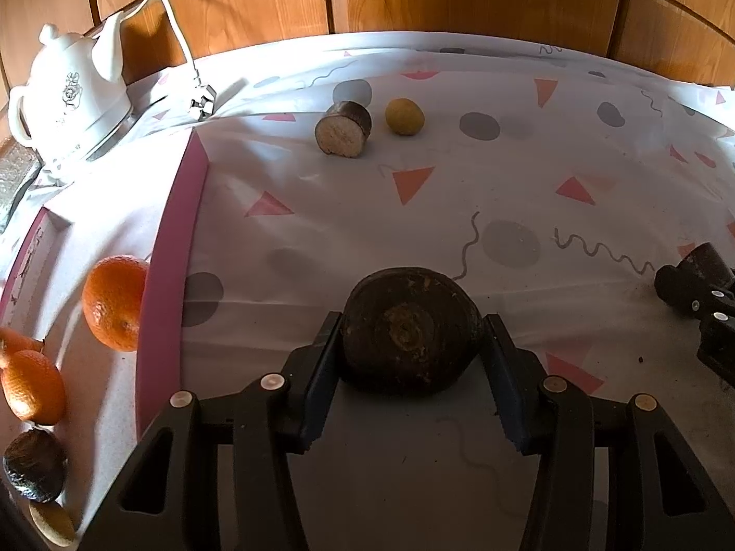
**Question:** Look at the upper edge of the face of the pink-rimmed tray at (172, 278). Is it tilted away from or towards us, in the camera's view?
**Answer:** Away

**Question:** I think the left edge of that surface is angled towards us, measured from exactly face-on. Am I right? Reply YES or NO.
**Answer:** YES

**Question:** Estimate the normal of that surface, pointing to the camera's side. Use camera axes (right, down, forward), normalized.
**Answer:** [0.96, -0.24, 0.11]

